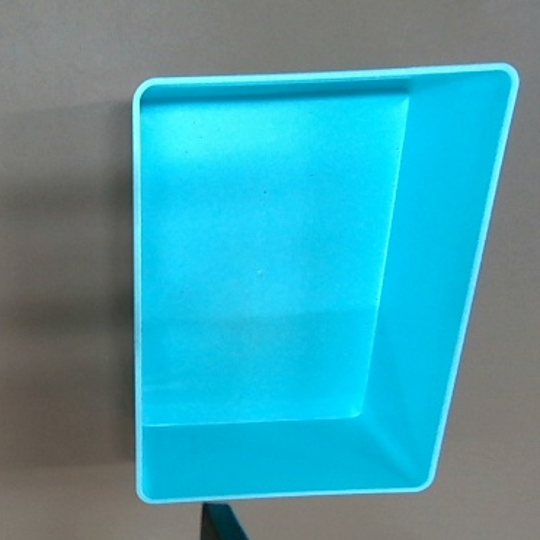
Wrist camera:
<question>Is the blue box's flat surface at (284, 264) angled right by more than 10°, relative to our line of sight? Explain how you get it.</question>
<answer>Normal (right, down, forward): x=0.31, y=0.26, z=-0.91
Result: yes</answer>
